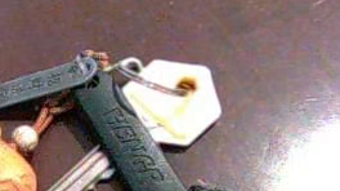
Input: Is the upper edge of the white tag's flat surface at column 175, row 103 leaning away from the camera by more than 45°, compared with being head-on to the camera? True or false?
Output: false
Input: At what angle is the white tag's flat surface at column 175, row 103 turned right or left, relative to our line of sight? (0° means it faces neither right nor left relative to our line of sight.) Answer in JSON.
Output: {"direction": "right", "degrees": 2}
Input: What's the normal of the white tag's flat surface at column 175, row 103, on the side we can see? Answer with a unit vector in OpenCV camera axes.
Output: x=0.01, y=-0.55, z=-0.84
